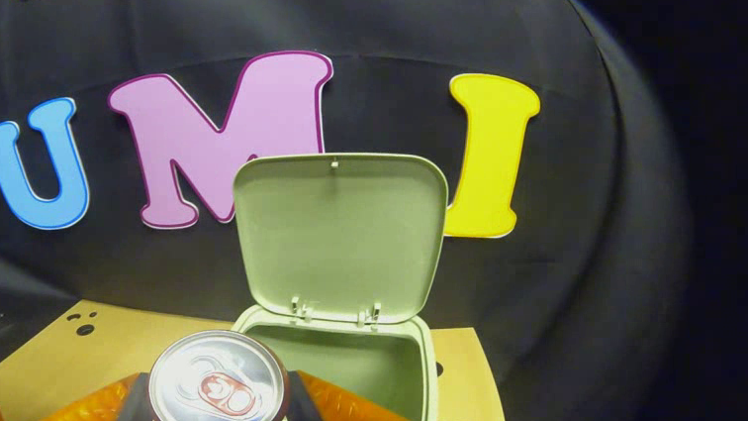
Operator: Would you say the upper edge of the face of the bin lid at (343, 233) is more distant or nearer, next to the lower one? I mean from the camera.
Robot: Nearer.
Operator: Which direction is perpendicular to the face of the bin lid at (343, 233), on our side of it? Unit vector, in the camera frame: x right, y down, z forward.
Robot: [0.01, 0.36, -0.93]
